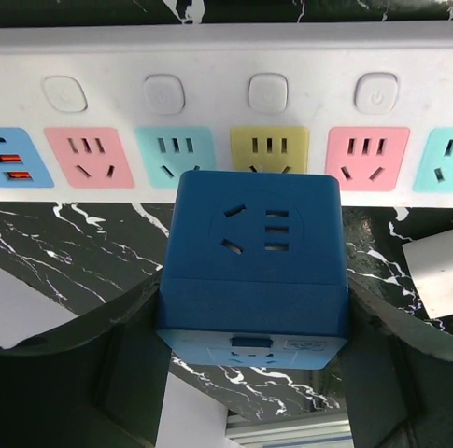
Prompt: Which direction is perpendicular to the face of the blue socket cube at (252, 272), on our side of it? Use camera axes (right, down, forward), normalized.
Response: (-0.07, -0.46, -0.89)

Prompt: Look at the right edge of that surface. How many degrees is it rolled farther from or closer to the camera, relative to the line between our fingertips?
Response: 0°

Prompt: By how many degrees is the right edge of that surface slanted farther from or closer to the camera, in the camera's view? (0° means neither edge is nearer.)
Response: 0°

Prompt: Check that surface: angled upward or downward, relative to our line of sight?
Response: upward

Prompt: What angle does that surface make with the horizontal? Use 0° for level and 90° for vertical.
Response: 71°

